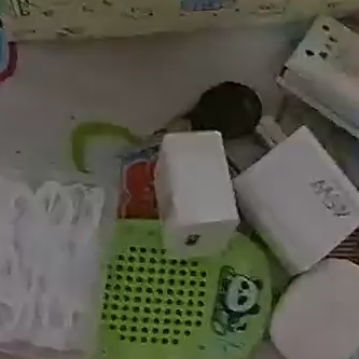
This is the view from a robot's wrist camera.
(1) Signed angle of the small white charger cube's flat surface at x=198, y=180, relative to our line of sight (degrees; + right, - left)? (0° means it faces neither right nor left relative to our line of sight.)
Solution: 7
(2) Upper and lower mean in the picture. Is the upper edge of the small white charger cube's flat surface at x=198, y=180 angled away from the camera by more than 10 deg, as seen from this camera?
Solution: yes
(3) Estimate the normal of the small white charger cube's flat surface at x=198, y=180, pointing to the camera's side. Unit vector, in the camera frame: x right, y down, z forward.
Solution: [0.08, -0.49, -0.87]
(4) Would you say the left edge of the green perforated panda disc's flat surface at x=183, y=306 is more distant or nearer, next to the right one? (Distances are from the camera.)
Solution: nearer
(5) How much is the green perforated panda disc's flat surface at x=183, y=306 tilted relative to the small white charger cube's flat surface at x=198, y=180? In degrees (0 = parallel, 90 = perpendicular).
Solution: 18 deg
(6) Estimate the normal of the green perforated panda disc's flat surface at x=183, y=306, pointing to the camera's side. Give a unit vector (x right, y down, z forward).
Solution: [0.14, -0.19, -0.97]
